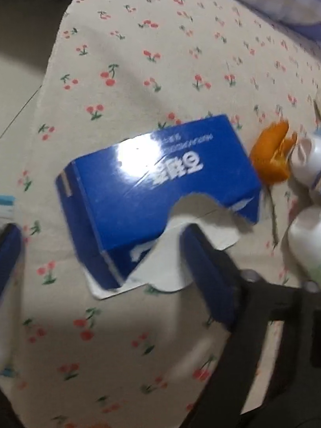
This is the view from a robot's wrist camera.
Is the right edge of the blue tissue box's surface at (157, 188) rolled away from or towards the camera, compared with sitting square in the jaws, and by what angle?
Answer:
towards by 3 degrees
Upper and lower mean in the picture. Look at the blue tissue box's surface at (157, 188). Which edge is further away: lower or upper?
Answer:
upper
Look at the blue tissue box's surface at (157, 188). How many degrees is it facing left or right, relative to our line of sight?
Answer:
right by 11 degrees
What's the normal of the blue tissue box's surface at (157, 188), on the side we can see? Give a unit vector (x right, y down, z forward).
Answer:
[0.19, -0.14, -0.97]
